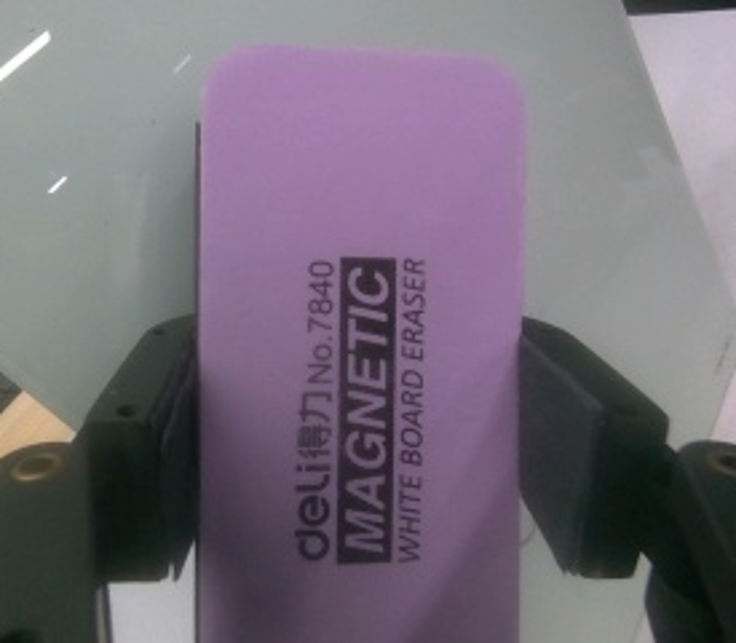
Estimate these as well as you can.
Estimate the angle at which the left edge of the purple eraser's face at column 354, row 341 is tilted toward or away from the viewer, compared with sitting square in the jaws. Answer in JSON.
{"direction": "toward", "degrees": 6}

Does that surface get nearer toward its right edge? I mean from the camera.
No.

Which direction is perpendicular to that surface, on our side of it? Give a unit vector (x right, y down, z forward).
[0.22, -0.03, -0.98]

